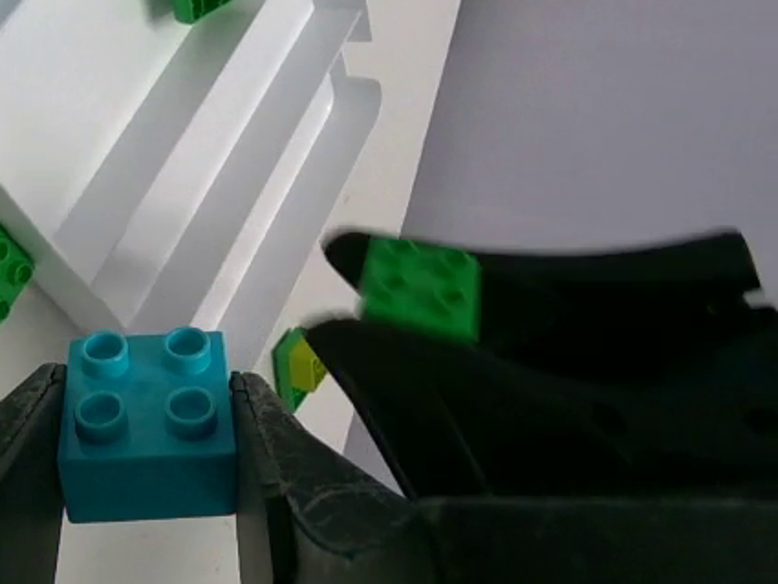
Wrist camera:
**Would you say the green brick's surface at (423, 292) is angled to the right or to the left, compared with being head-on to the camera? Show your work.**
Normal (right, down, forward): x=0.19, y=-0.52, z=-0.83
Result: To the right

